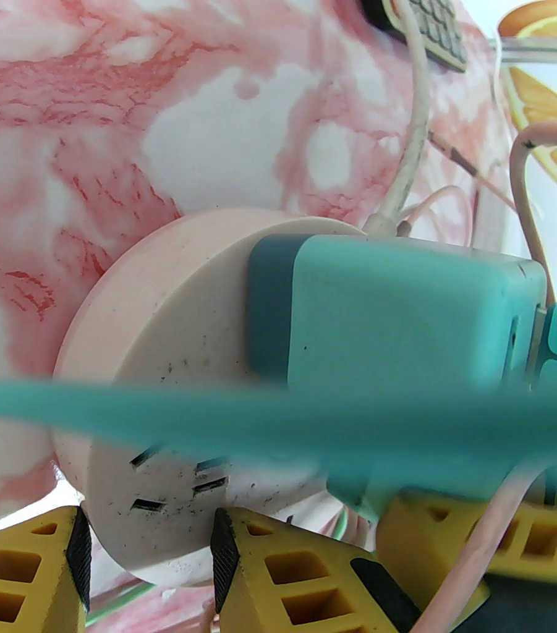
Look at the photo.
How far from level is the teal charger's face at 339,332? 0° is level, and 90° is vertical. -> 88 deg
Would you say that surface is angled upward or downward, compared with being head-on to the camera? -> Downward
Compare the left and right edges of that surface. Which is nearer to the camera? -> The right edge
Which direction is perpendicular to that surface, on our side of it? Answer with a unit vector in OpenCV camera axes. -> x=-0.66, y=0.20, z=-0.72
